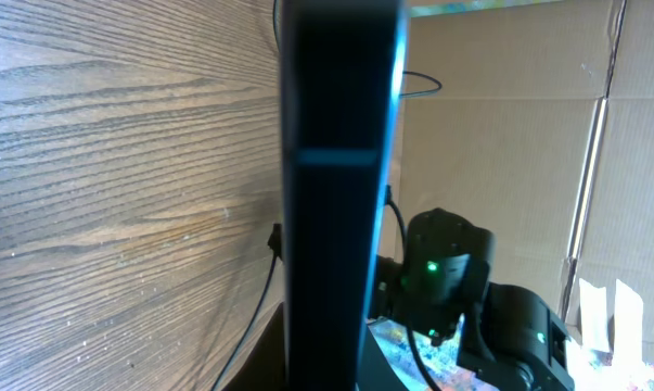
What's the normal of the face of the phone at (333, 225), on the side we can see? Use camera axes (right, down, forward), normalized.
(0.03, 0.43, -0.90)
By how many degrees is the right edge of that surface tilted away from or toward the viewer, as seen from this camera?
Away from the viewer by 3 degrees
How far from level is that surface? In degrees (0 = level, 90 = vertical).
62 degrees
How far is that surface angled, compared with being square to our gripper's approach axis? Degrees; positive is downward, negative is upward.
-1
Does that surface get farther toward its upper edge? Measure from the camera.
No
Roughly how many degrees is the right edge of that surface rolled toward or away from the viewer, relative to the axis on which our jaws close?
Toward the viewer by 1 degree
